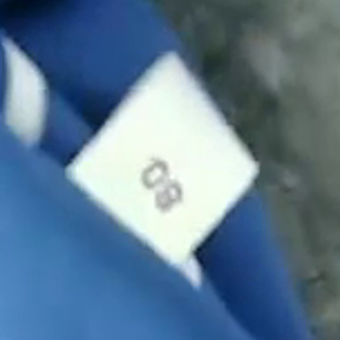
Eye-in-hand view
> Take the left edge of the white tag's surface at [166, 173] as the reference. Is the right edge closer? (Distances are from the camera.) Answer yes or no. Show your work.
Normal (right, down, forward): x=0.18, y=0.15, z=-0.97
Result: no
